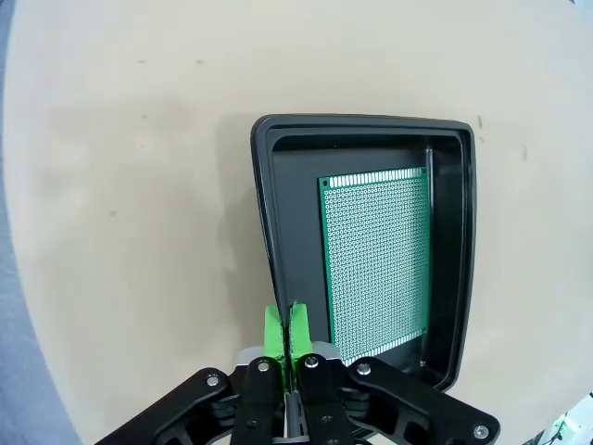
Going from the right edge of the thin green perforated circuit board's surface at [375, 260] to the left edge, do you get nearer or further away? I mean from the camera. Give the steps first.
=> Normal (right, down, forward): x=0.36, y=0.15, z=-0.92
Result: nearer
